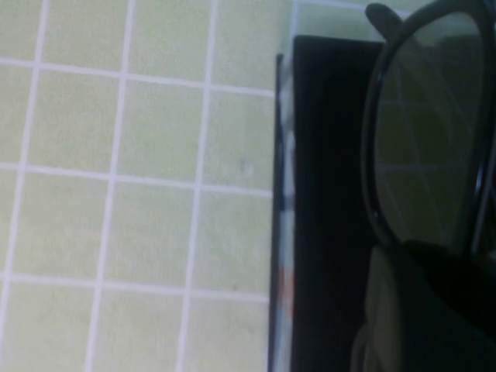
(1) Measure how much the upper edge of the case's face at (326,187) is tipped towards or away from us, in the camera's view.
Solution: Away from us by 10°.
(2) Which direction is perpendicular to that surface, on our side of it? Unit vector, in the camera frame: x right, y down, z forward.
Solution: (-0.02, -0.17, -0.99)
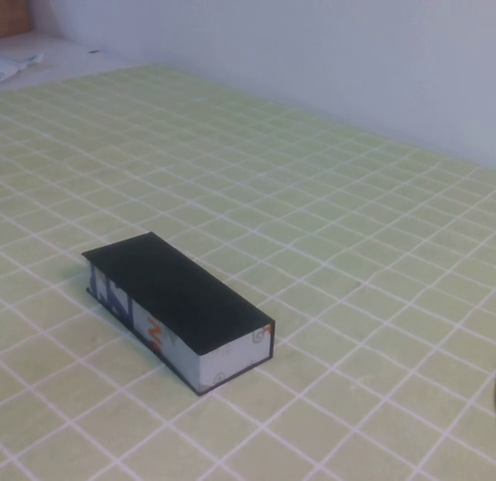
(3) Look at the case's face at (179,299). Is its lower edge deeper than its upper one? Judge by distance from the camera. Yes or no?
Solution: No.
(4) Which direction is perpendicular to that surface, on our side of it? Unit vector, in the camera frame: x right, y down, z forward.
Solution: (0.03, -0.86, -0.50)
